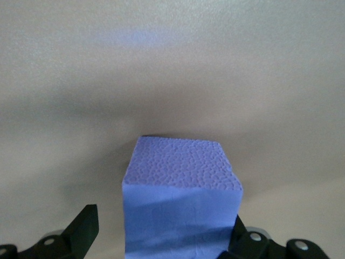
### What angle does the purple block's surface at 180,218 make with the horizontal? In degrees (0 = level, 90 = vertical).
1 degree

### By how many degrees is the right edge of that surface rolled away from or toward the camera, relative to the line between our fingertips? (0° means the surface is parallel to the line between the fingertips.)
0 degrees

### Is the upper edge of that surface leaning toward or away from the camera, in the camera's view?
toward

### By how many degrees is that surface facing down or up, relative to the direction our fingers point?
15 degrees down

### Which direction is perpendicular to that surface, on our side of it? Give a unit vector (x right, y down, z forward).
x=0.00, y=0.36, z=-0.93

